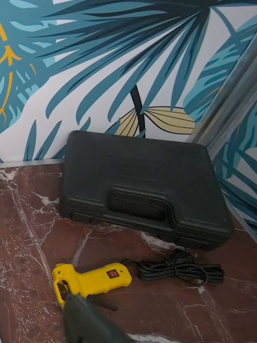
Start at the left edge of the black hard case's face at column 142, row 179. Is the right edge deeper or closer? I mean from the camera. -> deeper
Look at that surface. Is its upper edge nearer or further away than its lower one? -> further away
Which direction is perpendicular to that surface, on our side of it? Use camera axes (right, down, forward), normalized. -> [0.30, -0.65, -0.70]
